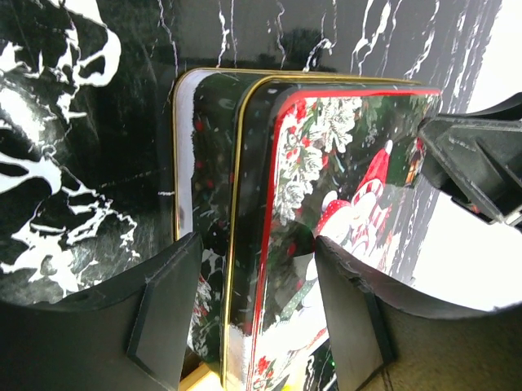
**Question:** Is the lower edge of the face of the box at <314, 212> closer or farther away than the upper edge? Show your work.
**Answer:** Normal (right, down, forward): (0.70, 0.35, -0.62)
Result: farther away

